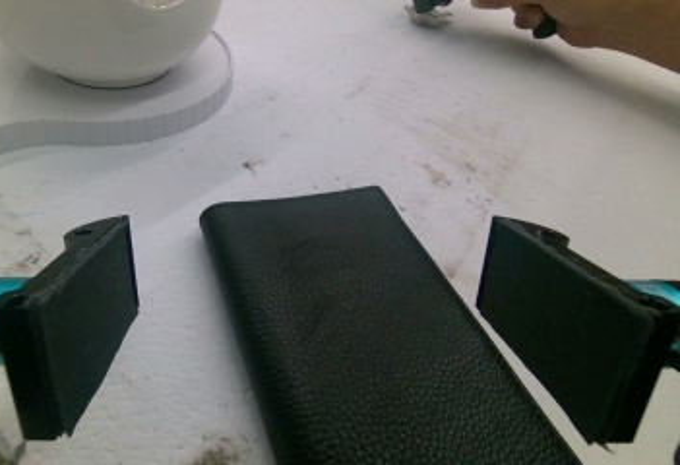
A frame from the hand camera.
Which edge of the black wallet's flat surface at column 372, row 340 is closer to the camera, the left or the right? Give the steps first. Normal (right, down, forward): x=0.27, y=-0.66, z=-0.70
Result: the left edge
